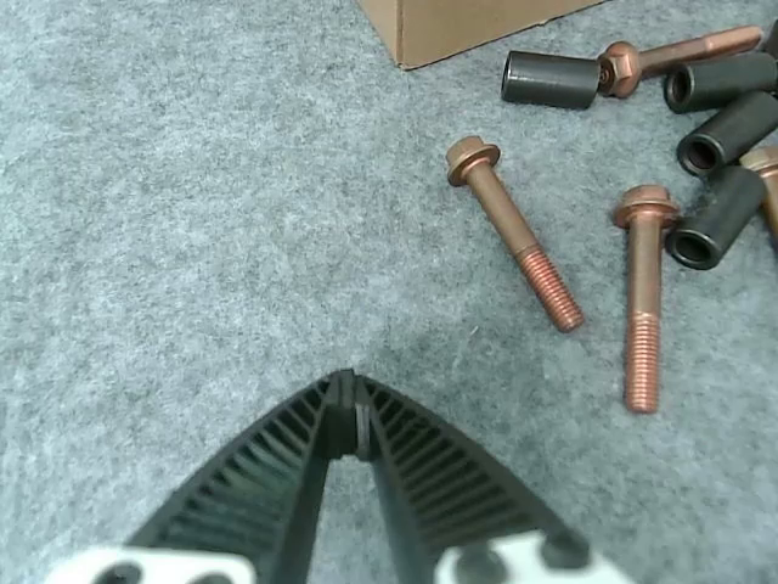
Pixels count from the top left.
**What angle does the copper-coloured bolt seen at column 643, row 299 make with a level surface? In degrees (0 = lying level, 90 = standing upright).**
5 degrees

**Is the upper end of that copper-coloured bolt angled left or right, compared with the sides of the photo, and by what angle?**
1 degree right

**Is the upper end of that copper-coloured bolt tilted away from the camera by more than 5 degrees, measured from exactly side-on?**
yes

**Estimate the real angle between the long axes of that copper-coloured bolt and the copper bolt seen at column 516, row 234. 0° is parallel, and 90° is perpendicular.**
35 degrees

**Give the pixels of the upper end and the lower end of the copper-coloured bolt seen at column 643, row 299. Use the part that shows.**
column 645, row 186 and column 641, row 413

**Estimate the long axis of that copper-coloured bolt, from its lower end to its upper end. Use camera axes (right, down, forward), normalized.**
x=0.16, y=-0.93, z=0.32

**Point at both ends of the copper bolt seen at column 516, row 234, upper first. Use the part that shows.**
column 458, row 141 and column 574, row 328

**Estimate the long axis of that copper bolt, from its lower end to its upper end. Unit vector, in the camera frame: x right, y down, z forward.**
x=-0.43, y=-0.85, z=0.30

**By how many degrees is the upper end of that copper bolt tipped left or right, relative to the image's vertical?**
32 degrees left

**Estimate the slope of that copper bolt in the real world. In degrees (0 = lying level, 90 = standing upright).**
4 degrees

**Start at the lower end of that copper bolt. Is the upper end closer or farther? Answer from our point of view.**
farther

